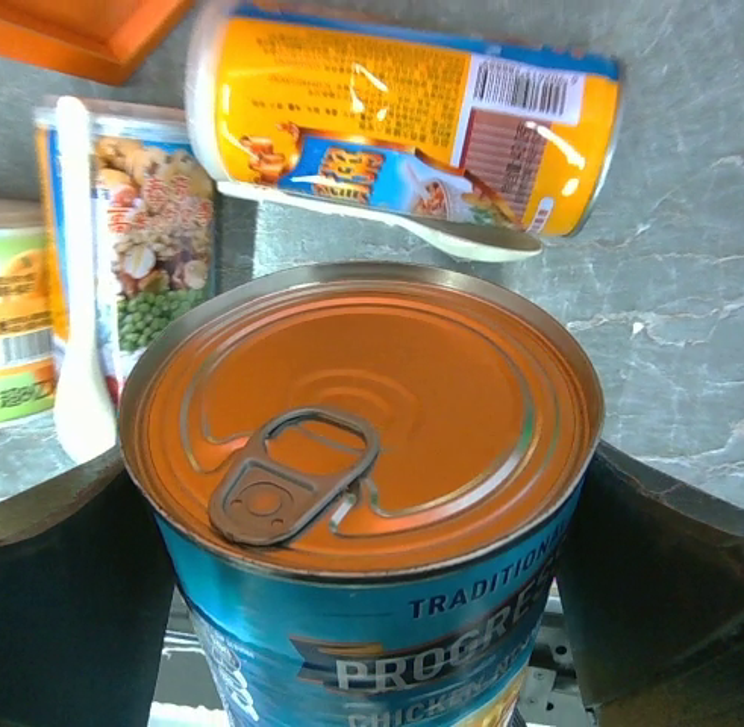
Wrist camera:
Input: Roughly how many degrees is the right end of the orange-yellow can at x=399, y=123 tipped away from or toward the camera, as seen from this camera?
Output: 5° toward
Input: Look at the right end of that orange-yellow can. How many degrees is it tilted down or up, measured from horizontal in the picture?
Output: 10° down
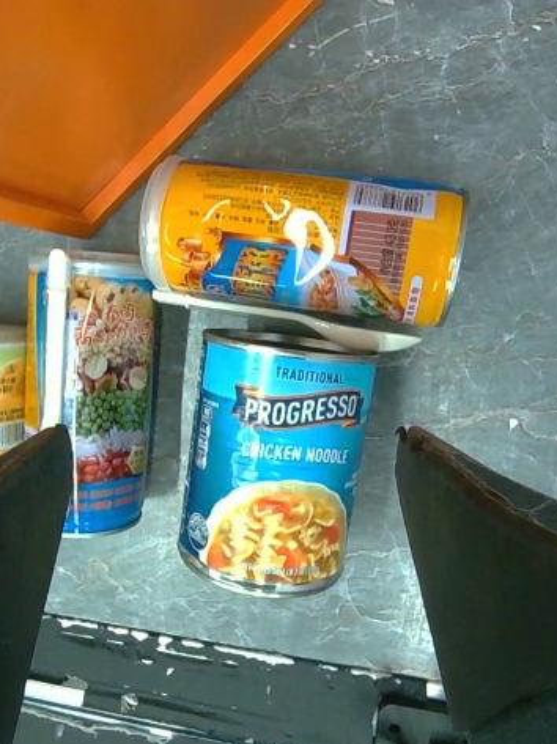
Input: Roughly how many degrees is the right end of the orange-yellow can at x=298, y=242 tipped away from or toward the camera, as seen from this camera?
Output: 8° toward
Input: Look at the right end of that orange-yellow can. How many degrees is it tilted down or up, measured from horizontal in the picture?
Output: 7° down
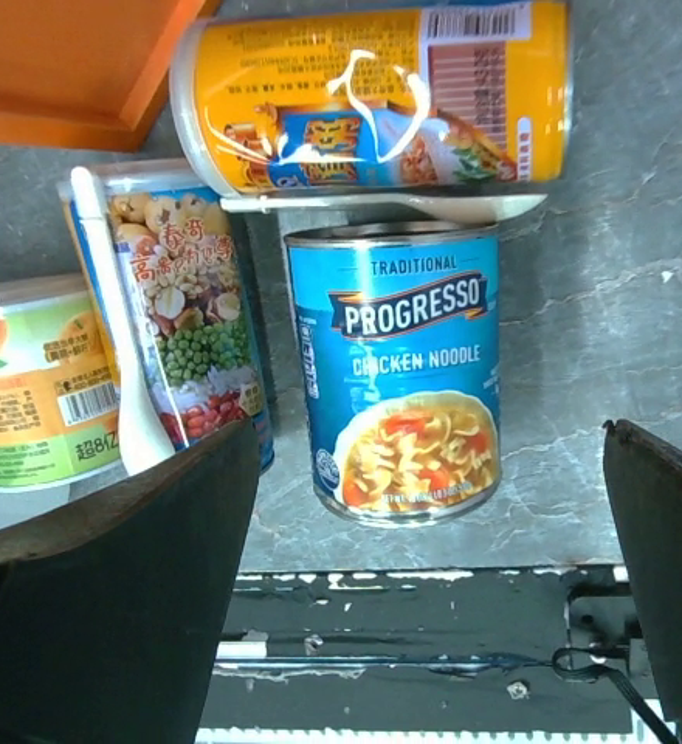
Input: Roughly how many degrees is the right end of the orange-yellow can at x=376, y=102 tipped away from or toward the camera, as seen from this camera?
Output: 15° toward
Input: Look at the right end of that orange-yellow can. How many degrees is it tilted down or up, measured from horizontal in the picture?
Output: 2° up
